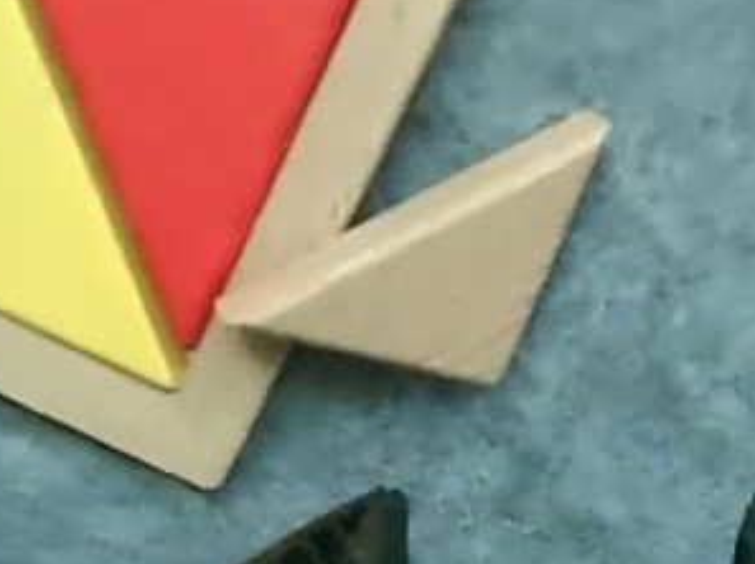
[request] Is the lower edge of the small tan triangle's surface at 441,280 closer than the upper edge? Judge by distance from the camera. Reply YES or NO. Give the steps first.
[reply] Normal (right, down, forward): [0.21, 0.27, -0.94]
Result: NO
